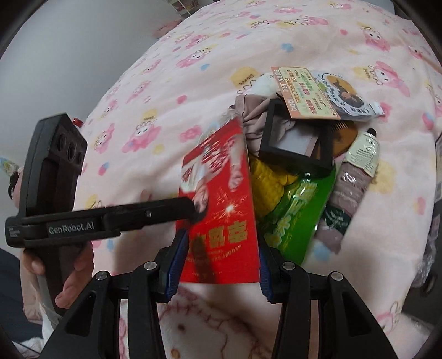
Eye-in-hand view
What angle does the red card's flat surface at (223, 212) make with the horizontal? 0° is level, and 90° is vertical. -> 20 degrees
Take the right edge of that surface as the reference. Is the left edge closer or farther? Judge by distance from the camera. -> farther
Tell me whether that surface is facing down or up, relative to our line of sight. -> up
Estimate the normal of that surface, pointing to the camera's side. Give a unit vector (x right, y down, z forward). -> [-0.66, -0.39, -0.65]
